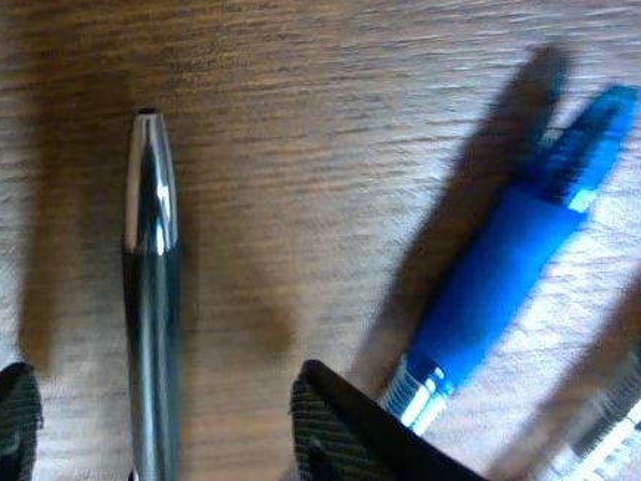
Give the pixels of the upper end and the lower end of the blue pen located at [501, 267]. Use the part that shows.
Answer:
[622, 86] and [399, 420]
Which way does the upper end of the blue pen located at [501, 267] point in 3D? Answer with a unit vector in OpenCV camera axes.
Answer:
x=0.32, y=-0.82, z=-0.47
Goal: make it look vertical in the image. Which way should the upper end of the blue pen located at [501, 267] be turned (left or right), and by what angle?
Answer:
Turn it 34 degrees left.
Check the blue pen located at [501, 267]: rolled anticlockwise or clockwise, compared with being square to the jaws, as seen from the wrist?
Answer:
Clockwise.
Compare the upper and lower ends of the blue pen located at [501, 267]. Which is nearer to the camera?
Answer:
Upper.
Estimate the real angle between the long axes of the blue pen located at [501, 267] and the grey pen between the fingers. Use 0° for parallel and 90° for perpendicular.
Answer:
9 degrees.
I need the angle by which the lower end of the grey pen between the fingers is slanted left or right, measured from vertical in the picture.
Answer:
0 degrees.
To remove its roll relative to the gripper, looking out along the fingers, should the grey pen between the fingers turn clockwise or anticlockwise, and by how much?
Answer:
Turn it 1 degree anticlockwise.
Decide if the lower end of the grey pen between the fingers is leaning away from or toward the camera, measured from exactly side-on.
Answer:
Away.
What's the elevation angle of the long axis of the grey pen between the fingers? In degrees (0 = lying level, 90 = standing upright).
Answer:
3 degrees.
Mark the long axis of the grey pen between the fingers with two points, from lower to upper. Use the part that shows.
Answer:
[150, 480] and [151, 109]
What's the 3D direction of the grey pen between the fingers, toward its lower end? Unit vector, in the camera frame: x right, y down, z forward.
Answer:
x=-0.17, y=0.85, z=0.50
